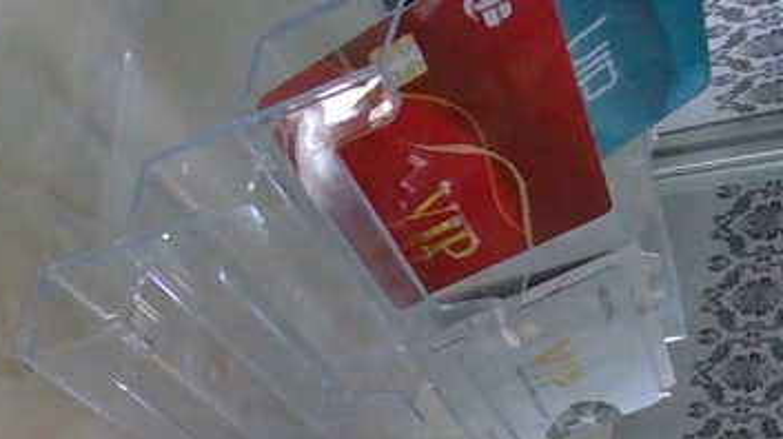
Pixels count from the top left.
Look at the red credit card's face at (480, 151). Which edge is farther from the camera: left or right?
the right edge
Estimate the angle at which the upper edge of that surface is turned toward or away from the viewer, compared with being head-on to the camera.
43 deg toward the viewer
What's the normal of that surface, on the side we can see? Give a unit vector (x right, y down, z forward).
x=0.30, y=0.68, z=-0.67
